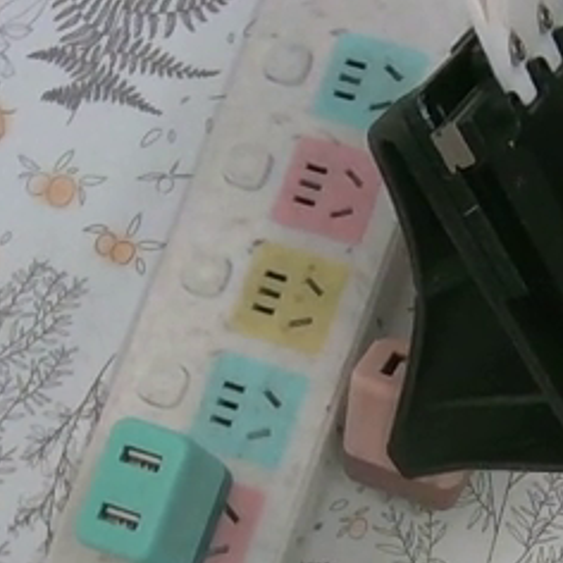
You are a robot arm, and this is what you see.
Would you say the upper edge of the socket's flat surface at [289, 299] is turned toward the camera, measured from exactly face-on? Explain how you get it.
Normal (right, down, forward): [-0.21, -0.40, -0.89]
Result: nope
